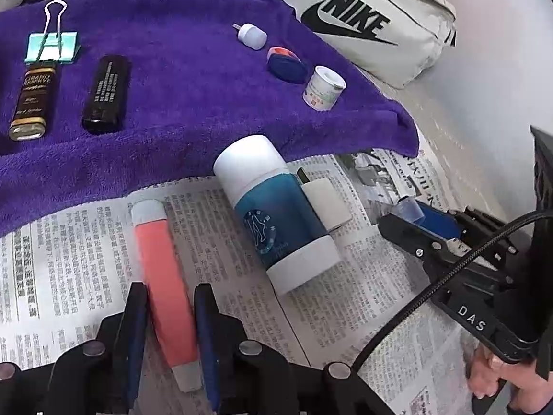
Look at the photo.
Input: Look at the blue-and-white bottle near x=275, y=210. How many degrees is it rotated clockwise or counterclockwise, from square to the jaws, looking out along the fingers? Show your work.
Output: Ends: upper x=234, y=142; lower x=311, y=282
Axis, lower to upper (right, down, forward): x=-0.48, y=-0.83, z=0.30
Fingers: x=-0.35, y=-0.23, z=0.91
Result: counterclockwise by 26°
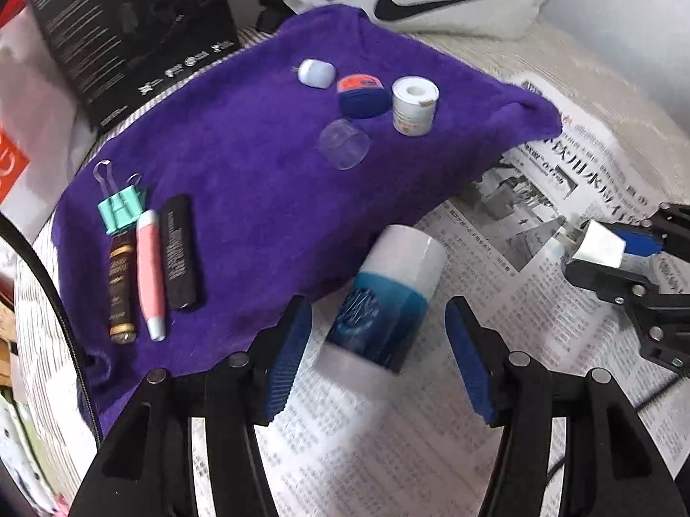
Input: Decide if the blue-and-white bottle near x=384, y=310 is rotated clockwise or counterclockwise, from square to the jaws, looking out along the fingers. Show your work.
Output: Ends: upper x=421, y=231; lower x=345, y=386
Axis, lower to upper (right, down, forward): x=0.47, y=-0.85, z=0.24
Fingers: x=0.10, y=-0.36, z=0.93
Result: clockwise
